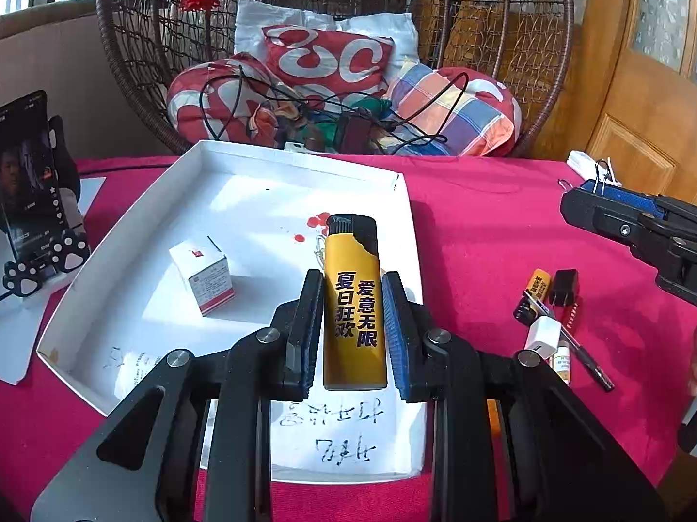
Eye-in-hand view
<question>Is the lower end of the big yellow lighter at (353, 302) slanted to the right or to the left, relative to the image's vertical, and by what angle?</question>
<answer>Right by 3 degrees.</answer>
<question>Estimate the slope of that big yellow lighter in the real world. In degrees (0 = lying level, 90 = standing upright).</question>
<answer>12 degrees.</answer>
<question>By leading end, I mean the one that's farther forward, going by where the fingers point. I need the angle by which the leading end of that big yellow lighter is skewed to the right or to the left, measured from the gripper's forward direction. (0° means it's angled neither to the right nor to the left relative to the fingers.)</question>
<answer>Left by 3 degrees.</answer>
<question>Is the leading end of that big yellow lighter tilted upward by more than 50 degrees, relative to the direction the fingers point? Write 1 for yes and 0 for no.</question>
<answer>0</answer>
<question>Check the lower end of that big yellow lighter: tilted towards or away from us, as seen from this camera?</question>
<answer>Towards.</answer>
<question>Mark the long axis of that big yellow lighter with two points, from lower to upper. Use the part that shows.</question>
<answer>(358, 390) and (348, 213)</answer>
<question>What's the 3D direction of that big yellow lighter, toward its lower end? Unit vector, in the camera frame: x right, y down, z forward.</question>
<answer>x=0.04, y=0.86, z=-0.50</answer>
